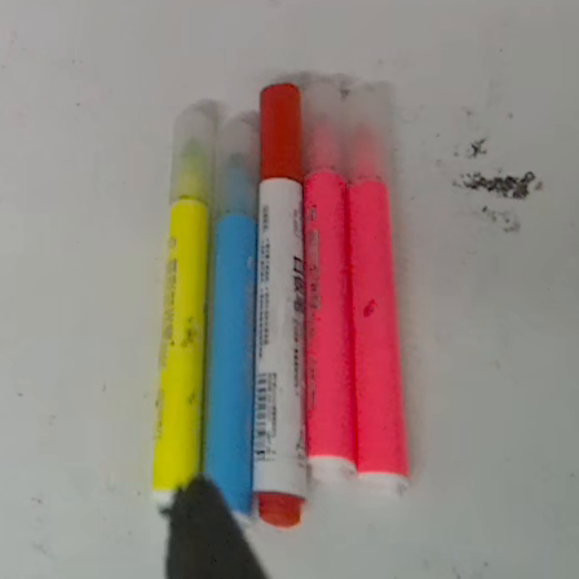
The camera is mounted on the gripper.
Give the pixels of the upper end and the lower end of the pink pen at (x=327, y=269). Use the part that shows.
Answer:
(x=323, y=79) and (x=331, y=478)
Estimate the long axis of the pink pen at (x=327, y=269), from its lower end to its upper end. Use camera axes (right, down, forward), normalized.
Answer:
[0.03, -0.94, 0.34]
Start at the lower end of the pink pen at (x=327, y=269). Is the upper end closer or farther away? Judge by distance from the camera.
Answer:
Farther away.
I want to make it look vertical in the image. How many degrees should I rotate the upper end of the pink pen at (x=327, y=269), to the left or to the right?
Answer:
Turn it to the right by 1°.
